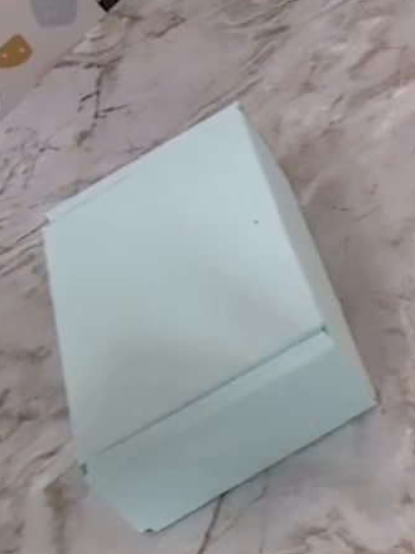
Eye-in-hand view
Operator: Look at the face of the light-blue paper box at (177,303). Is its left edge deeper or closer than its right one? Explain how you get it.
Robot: Normal (right, down, forward): x=-0.53, y=-0.64, z=-0.56
Result: deeper
